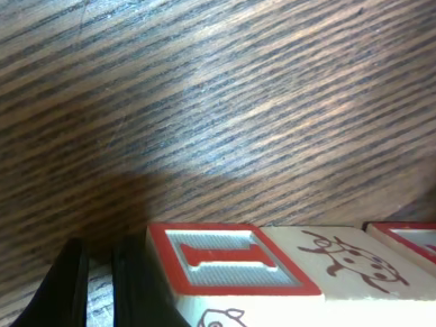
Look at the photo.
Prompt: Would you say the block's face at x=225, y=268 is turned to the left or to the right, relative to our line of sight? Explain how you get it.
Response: Normal (right, down, forward): x=0.12, y=-0.95, z=-0.30
Result: right

